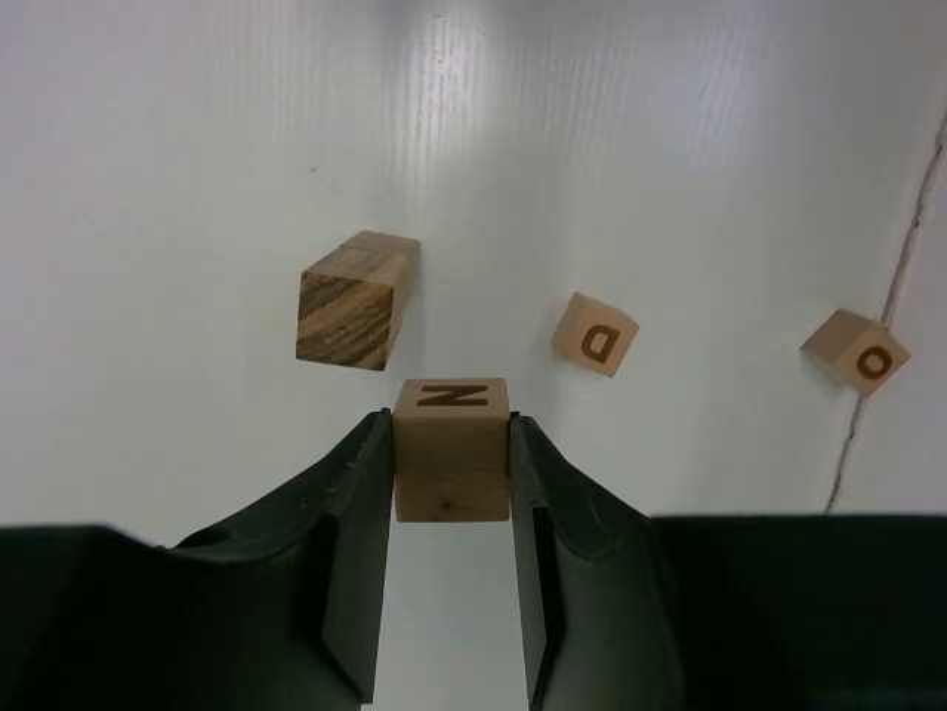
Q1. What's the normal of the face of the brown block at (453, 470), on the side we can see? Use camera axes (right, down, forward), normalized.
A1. x=0.01, y=0.28, z=-0.96

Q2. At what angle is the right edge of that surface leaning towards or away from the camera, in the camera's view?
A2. 2° towards

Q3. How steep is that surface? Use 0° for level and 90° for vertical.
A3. 2°

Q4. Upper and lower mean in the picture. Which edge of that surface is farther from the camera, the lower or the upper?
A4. lower

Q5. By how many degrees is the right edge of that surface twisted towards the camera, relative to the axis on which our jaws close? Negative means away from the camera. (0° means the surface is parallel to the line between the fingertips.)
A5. -1

